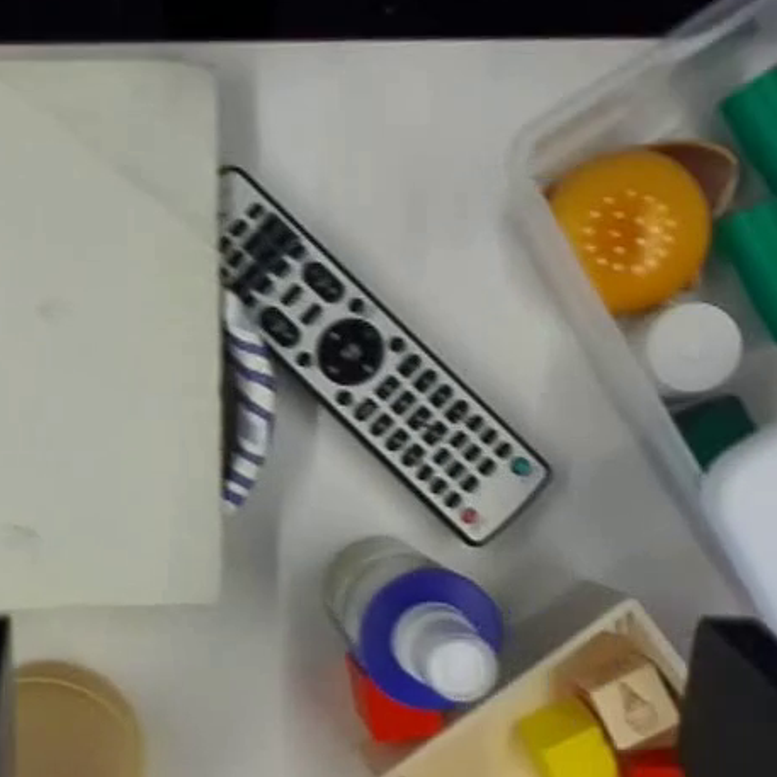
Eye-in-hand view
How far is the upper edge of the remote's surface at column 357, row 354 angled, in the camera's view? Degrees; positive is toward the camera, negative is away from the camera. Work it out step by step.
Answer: Normal (right, down, forward): [0.10, -0.08, -0.99]
Result: -6
